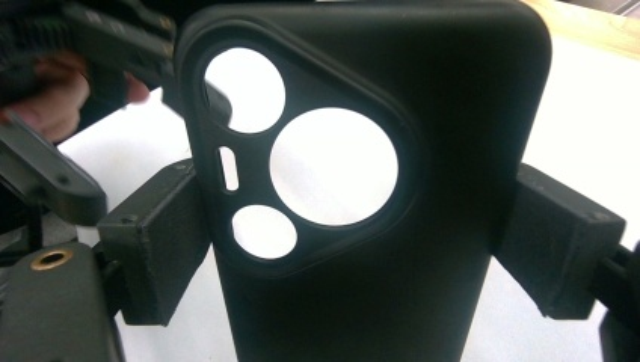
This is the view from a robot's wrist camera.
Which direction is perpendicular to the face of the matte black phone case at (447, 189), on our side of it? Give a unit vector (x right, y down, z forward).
x=-0.04, y=0.40, z=-0.92
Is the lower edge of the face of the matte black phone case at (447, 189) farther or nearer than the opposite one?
farther
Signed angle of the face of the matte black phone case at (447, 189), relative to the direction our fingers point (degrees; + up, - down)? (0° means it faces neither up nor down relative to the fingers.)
-5
